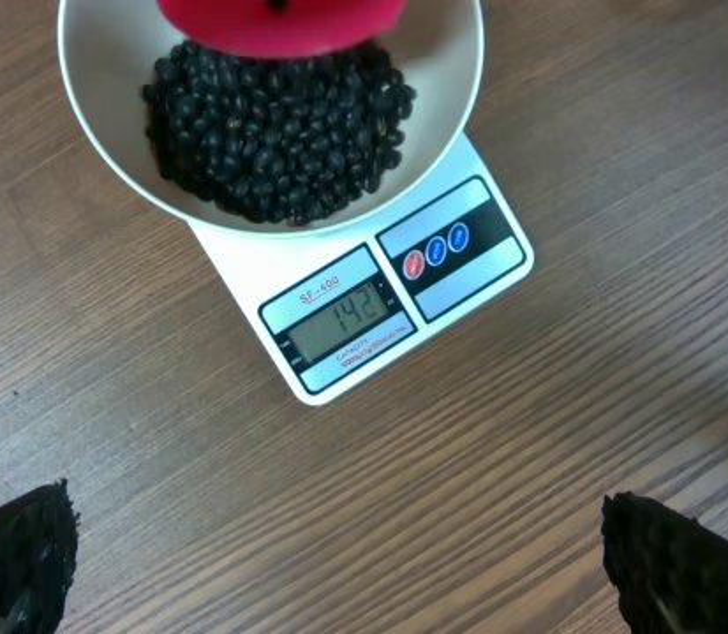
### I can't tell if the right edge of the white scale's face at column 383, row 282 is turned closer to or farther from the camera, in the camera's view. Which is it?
farther from the camera

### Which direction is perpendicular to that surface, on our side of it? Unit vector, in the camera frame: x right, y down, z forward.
[0.14, 0.02, -0.99]

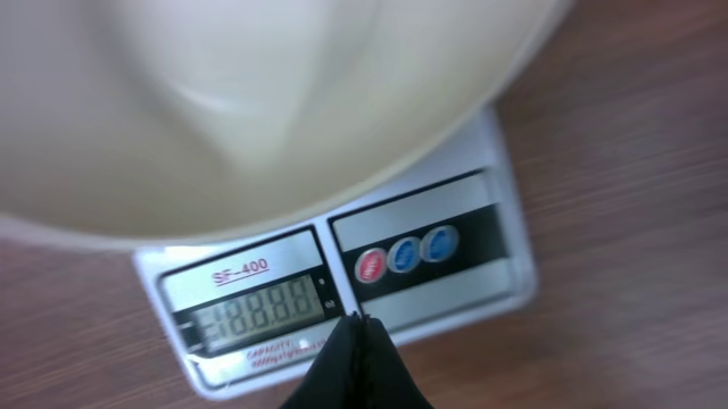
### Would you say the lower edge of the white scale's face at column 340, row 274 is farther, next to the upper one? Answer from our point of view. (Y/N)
Y

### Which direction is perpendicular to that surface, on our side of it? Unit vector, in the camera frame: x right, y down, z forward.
[0.03, 0.15, -0.99]

